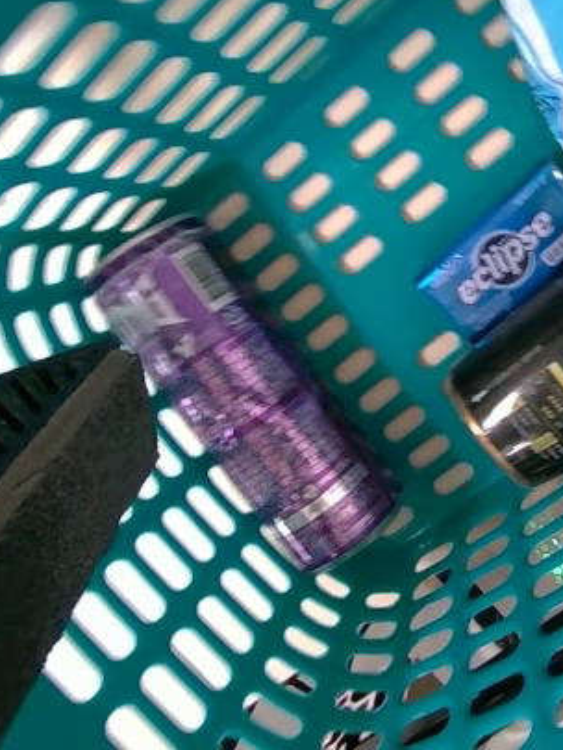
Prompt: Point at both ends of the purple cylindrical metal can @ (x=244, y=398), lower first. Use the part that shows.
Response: (x=360, y=547) and (x=124, y=244)

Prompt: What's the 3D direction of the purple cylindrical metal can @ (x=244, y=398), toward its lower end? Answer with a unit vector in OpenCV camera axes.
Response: [0.60, 0.80, 0.06]

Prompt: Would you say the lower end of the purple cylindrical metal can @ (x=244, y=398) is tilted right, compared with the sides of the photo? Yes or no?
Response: yes

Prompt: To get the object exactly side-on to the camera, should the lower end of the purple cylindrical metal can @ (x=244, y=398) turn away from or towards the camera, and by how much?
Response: turn it 3° towards the camera

